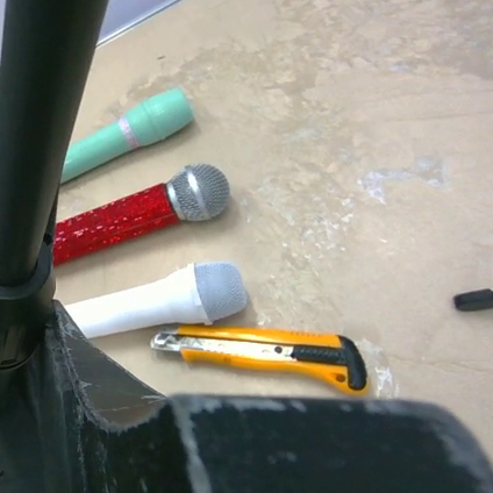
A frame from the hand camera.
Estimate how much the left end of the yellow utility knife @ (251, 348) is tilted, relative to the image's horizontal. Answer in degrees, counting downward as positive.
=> -6
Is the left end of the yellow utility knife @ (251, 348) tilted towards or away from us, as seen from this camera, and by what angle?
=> 12° away from us
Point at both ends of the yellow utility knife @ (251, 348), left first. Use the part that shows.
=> (151, 338) and (368, 361)
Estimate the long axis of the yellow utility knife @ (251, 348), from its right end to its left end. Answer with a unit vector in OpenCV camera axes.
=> (-0.98, 0.01, 0.20)
